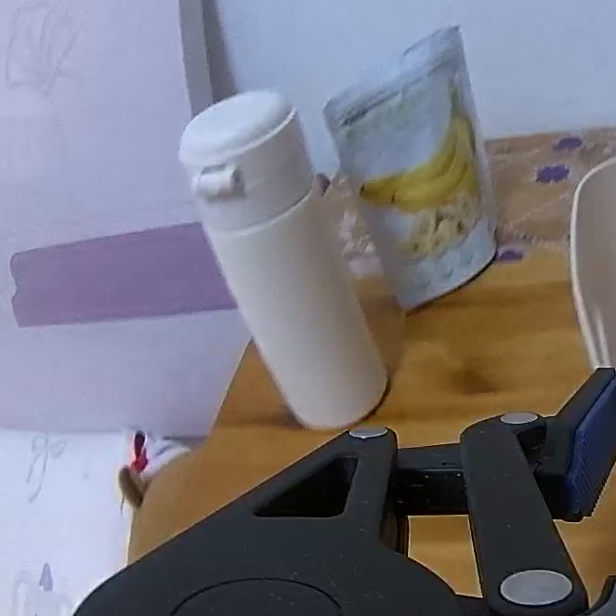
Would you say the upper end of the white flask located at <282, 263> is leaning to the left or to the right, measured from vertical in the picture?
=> left
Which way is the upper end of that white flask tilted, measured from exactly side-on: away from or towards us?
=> towards
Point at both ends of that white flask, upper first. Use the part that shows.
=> <230, 97> and <351, 423>
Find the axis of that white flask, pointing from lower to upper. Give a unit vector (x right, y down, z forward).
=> (-0.32, -0.77, -0.56)
